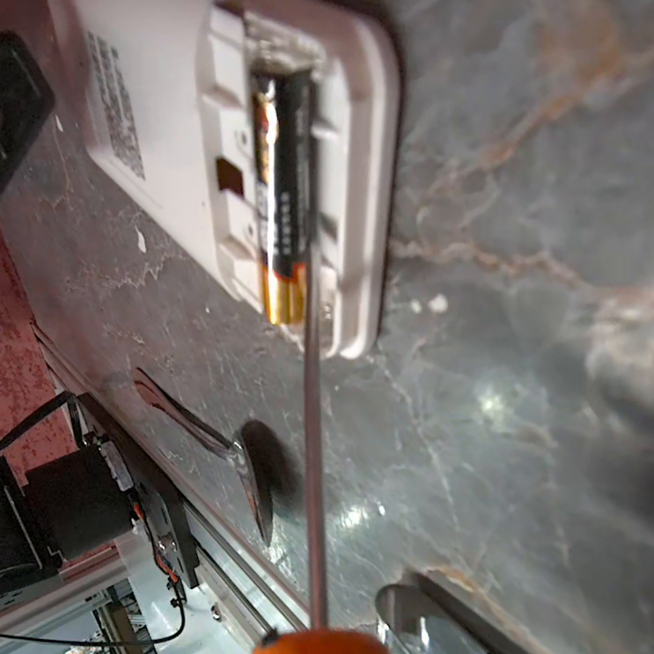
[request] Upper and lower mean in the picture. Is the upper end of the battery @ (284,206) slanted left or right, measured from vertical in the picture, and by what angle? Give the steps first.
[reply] Ends: upper (280,68); lower (286,325)
Result: left by 1°
